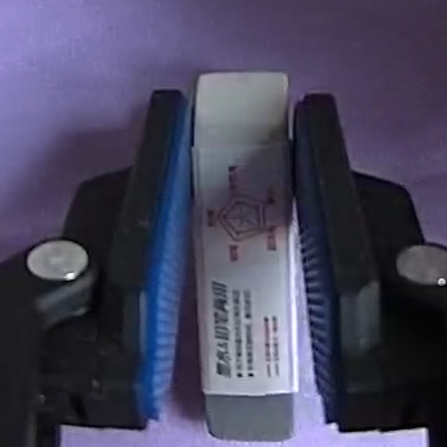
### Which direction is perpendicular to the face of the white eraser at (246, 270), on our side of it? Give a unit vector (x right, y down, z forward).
[0.01, 0.02, -1.00]

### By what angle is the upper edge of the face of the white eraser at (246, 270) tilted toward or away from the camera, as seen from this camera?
Toward the camera by 5 degrees

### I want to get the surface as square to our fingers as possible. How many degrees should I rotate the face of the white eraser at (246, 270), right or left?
Turn it left by 2 degrees

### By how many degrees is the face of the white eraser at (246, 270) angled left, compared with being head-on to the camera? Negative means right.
-2

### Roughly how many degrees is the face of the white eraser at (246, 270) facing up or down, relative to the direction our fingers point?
Up by 36 degrees

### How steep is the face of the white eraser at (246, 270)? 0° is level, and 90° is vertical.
6 degrees

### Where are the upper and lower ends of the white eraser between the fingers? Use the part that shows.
(244, 72) and (248, 442)

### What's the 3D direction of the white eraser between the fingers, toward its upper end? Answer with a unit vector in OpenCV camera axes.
[0.00, -1.00, -0.02]

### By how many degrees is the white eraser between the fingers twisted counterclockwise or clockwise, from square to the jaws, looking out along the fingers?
Counterclockwise by 1 degree

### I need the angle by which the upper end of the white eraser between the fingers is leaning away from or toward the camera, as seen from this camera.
Toward the camera by 4 degrees

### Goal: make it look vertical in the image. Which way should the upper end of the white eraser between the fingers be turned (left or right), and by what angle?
Turn it right by 1 degree

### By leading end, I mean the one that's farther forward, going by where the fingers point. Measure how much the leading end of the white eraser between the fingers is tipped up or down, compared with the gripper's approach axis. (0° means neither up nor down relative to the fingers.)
Up by 54 degrees

